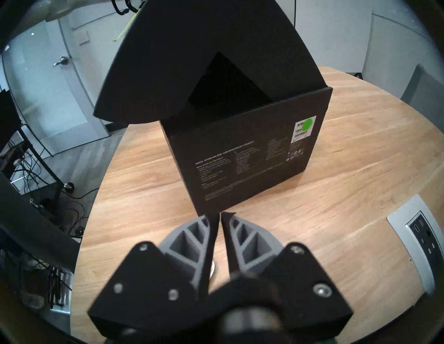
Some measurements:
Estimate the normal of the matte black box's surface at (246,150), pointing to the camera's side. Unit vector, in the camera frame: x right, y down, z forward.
[0.44, 0.64, -0.63]
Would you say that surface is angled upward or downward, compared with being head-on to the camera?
down
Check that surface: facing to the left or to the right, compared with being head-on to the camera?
right
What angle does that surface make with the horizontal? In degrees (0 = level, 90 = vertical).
89°
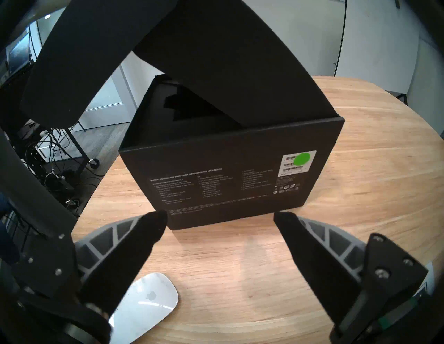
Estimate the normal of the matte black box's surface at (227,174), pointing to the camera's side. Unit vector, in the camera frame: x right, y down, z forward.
[0.16, 0.72, -0.68]
